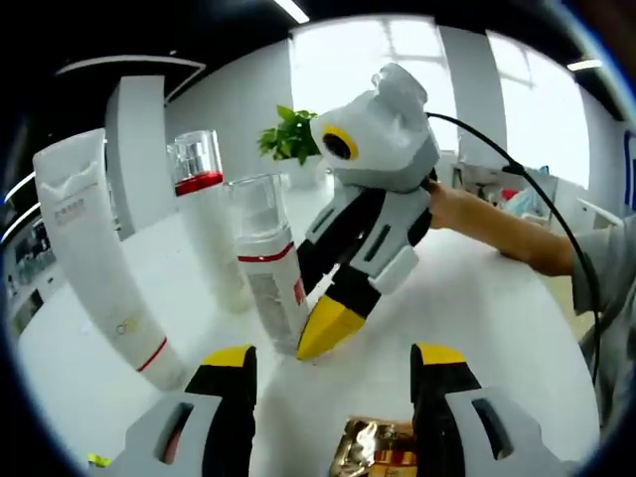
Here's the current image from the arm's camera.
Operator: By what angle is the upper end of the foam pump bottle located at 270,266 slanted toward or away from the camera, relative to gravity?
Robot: Away by 4 degrees
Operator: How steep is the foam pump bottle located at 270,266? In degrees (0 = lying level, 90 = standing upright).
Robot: 86 degrees
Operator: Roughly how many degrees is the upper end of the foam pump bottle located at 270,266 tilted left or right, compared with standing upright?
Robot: 0 degrees
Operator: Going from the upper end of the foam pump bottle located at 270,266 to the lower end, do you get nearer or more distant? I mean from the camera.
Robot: More distant
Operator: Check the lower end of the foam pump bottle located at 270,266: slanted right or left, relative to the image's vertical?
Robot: Right
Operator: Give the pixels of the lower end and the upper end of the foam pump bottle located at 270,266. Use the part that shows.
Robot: 296,355 and 251,176
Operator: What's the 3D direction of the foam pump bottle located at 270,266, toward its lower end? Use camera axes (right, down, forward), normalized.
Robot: [0.13, 0.94, 0.32]
